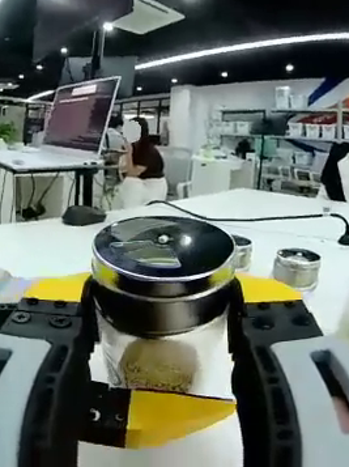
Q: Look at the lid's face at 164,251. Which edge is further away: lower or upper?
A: the upper edge
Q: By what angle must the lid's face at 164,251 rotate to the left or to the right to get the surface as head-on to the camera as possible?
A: turn it 1° to the left
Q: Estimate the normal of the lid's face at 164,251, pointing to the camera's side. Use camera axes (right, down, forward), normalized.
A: (0.02, -0.88, -0.48)
